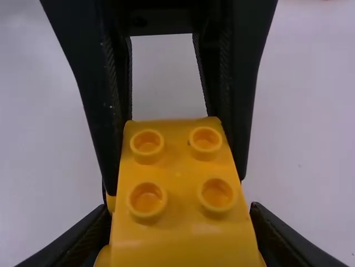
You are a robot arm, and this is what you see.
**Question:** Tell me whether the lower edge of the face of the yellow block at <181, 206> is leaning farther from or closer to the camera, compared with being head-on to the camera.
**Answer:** closer

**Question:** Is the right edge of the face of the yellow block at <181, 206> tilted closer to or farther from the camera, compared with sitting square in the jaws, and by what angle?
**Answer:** farther by 5°

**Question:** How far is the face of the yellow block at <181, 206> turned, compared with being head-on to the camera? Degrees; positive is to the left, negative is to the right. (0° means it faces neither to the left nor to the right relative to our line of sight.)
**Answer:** -5

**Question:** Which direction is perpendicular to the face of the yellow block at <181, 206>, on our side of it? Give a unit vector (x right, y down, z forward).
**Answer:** [0.06, -0.64, -0.77]

